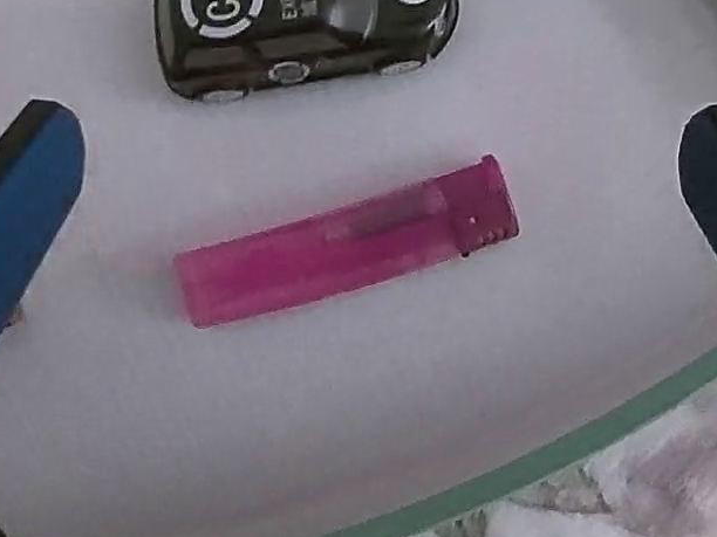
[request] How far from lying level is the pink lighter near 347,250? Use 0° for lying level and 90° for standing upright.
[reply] 2°
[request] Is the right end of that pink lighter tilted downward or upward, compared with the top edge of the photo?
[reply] up
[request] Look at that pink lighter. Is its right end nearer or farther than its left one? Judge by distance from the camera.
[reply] nearer
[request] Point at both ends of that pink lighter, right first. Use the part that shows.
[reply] 510,194 and 181,294
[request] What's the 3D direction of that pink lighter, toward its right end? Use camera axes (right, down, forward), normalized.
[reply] (0.94, -0.30, -0.16)
